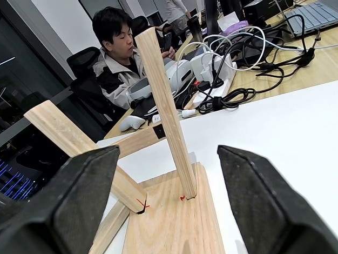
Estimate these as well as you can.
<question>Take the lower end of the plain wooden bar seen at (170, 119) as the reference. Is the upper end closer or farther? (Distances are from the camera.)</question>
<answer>closer</answer>
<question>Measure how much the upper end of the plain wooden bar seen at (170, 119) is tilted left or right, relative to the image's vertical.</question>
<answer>17 degrees left</answer>
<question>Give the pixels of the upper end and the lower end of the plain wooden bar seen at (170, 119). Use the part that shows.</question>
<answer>(143, 30) and (193, 197)</answer>
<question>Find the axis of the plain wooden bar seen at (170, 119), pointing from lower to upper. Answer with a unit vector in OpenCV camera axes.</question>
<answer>[-0.28, -0.90, -0.33]</answer>
